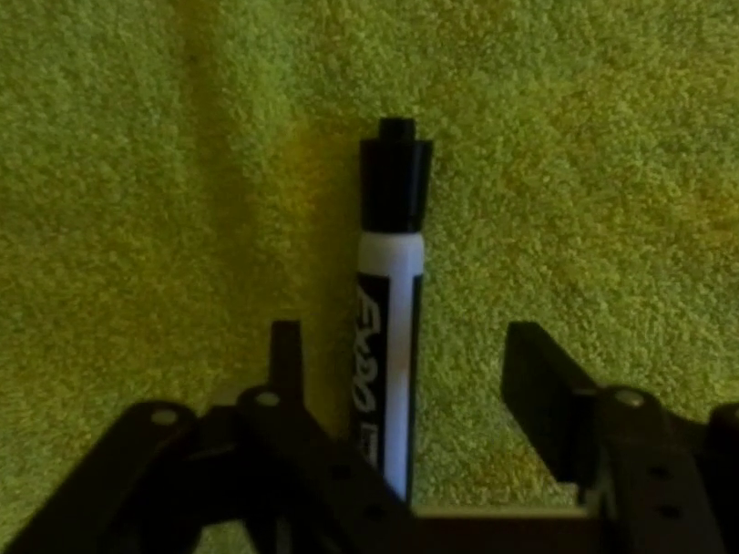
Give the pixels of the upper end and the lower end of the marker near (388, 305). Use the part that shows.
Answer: (394, 118) and (382, 498)
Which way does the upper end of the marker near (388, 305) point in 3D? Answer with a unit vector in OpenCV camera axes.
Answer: (0.02, -0.98, -0.19)
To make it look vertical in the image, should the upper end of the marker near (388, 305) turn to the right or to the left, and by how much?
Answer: turn it 2 deg to the left
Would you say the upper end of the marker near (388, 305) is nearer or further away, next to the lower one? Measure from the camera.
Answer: nearer
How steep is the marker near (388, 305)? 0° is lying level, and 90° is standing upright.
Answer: 1 deg
